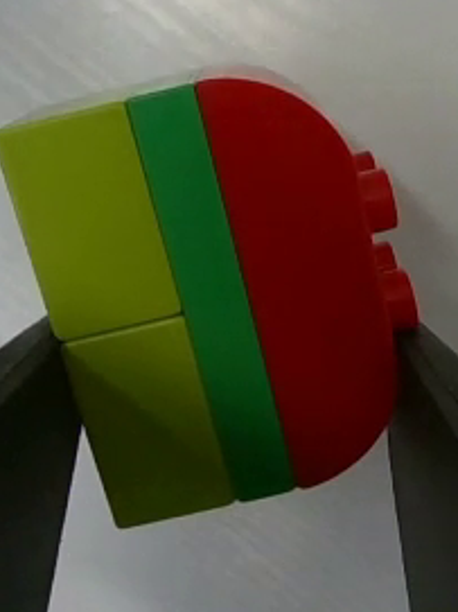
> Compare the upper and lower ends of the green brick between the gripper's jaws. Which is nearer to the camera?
Upper.
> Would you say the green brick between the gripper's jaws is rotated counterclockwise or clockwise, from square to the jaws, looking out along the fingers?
CCW.
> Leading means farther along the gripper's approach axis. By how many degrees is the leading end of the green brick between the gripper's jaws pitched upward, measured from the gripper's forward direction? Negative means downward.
52
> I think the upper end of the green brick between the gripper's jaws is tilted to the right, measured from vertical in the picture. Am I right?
No.
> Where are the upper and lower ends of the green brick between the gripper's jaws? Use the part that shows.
158,92 and 270,495
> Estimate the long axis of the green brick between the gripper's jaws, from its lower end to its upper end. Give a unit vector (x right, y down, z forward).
[-0.26, -0.93, -0.27]
